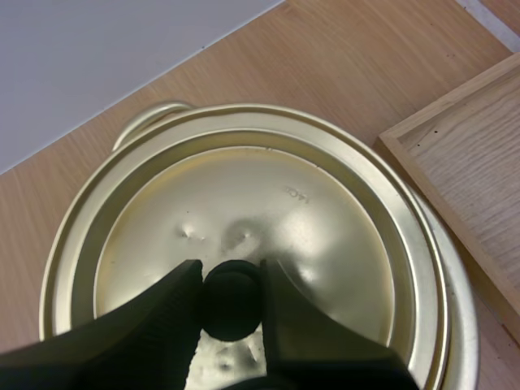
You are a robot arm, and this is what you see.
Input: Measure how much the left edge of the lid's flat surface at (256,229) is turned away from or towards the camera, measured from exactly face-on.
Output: away by 7°
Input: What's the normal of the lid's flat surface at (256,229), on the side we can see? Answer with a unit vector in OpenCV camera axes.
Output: x=-0.11, y=-0.14, z=-0.98
